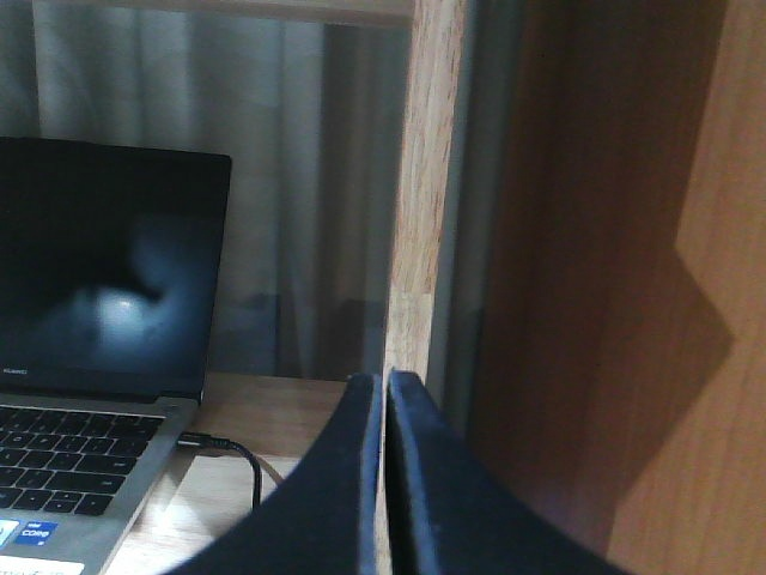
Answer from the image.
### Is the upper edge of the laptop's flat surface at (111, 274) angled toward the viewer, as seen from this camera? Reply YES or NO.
NO

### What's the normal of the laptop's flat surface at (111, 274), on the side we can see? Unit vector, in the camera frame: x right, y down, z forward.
[0.01, -0.18, -0.98]

